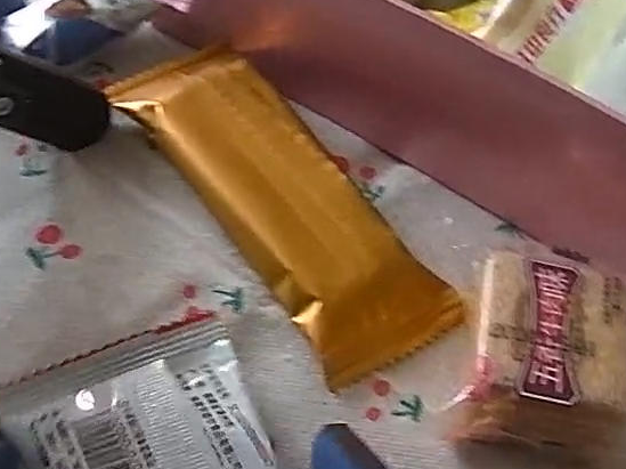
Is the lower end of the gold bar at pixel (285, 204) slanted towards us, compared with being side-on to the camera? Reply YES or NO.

YES

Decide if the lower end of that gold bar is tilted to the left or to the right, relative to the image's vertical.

to the right

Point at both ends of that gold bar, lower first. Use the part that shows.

(415, 365) and (152, 46)

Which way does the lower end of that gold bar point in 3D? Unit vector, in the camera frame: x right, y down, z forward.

(0.56, 0.68, -0.46)

